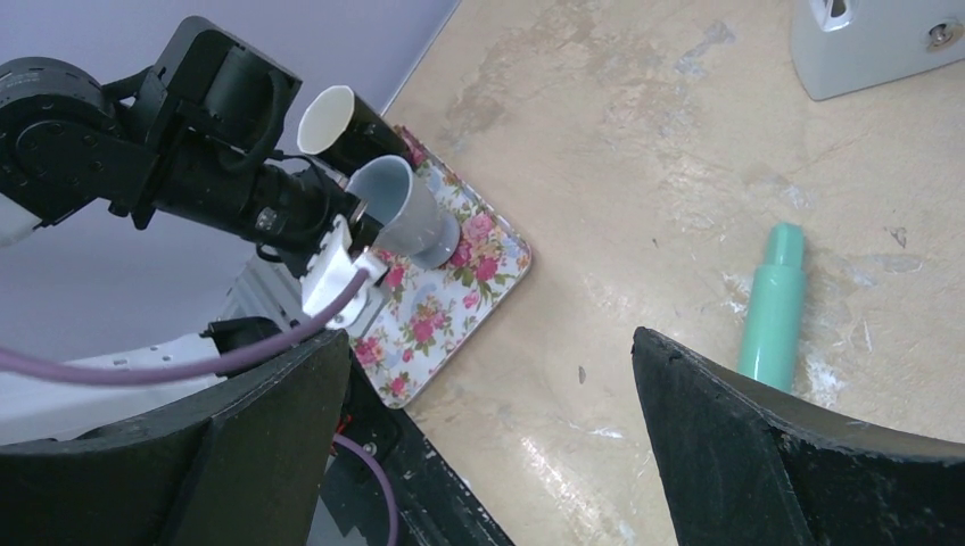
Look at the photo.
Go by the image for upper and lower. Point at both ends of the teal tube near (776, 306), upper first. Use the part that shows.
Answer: (787, 223) and (764, 388)
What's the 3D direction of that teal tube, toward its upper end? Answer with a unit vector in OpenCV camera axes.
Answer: [0.28, -0.92, 0.26]
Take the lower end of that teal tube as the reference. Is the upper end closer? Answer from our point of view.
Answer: no
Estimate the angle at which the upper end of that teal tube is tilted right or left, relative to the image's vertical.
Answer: right by 8°
